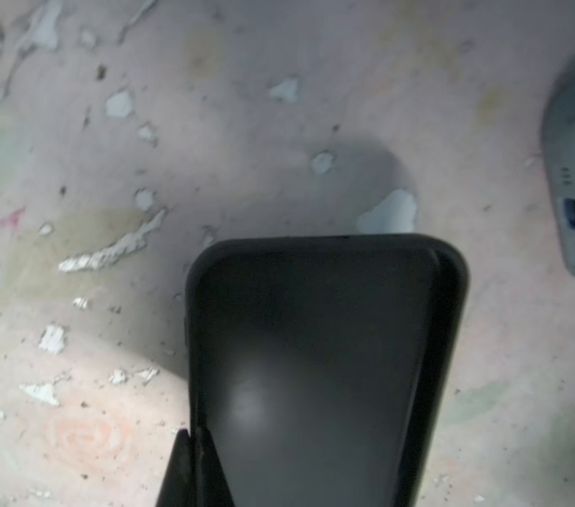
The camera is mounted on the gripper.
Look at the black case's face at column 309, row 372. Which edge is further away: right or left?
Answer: Right.
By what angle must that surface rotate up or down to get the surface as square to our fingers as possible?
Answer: Turn it down by 8°.
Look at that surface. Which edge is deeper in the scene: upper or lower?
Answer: Lower.
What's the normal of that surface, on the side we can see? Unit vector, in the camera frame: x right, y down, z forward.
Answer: [0.37, 0.25, -0.89]
